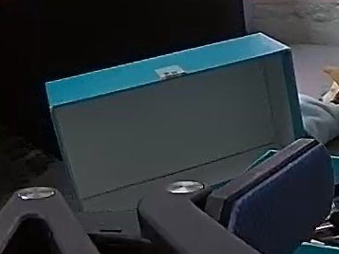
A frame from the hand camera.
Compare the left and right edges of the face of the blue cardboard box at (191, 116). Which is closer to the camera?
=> The left edge
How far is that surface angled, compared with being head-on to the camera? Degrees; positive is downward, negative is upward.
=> 36
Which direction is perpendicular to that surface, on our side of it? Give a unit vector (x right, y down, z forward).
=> [0.26, 0.58, -0.77]
